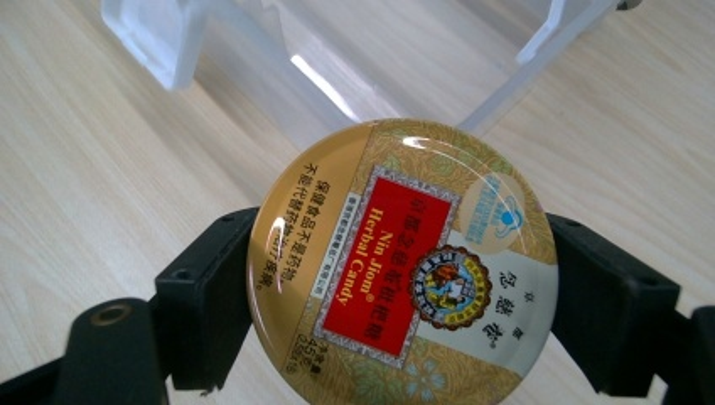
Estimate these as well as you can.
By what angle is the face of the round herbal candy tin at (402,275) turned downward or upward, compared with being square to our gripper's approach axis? 25° upward
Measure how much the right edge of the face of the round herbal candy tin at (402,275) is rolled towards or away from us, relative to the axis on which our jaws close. 1° towards us
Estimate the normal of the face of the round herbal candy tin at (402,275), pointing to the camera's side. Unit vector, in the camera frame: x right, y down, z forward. x=-0.01, y=-0.13, z=-0.99
